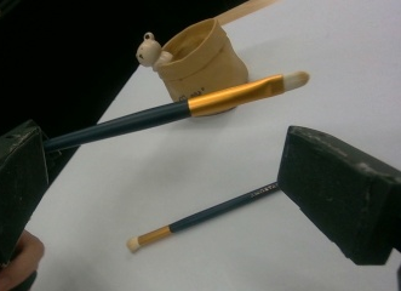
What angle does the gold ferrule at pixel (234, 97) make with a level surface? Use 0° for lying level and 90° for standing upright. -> 21°
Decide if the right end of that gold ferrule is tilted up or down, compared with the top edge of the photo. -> up
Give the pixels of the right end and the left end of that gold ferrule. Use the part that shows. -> (284, 82) and (189, 109)
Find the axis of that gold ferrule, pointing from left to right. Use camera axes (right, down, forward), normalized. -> [0.97, -0.26, 0.01]
